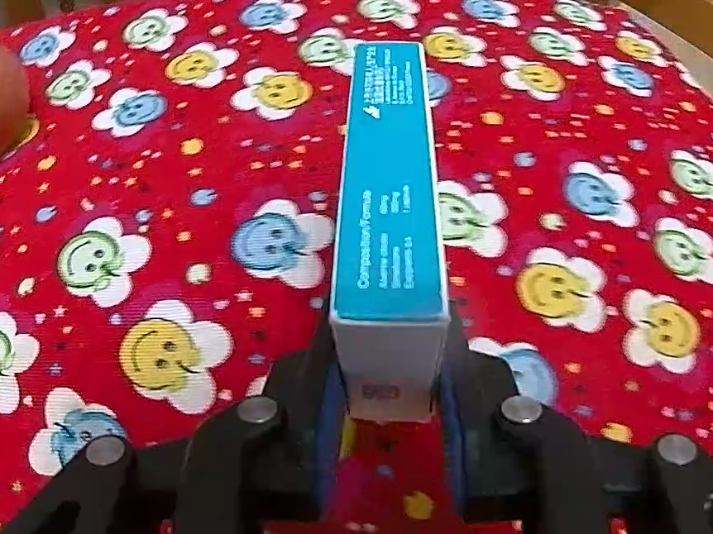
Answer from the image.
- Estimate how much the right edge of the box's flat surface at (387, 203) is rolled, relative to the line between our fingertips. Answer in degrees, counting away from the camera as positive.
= -3
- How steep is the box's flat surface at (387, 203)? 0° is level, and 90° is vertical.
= 9°
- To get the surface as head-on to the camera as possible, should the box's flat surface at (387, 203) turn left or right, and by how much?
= turn it right by 4°
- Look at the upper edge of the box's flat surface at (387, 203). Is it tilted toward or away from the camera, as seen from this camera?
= away
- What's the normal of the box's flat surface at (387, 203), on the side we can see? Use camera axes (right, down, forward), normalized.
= (-0.10, -0.55, -0.83)
